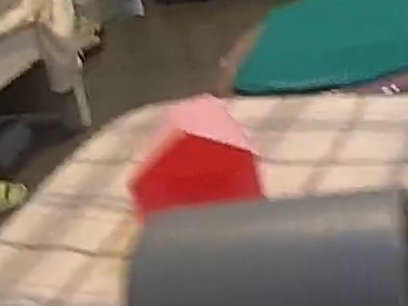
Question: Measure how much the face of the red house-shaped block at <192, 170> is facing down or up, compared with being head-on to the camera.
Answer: Down by 17°.

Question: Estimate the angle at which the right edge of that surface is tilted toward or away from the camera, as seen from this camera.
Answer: Toward the camera by 3°.

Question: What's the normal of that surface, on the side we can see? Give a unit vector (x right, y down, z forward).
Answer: [-0.03, 0.27, -0.96]

